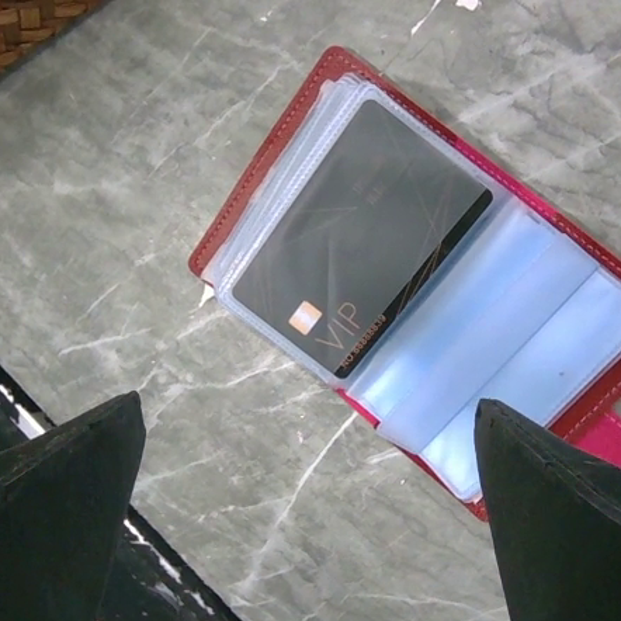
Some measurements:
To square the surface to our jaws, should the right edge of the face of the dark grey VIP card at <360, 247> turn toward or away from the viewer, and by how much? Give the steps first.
Normal (right, down, forward): [-0.22, 0.21, -0.95]
Line between the fingertips: [1.00, 0.00, -0.04]
Result: Turn it 11 degrees away from the viewer.

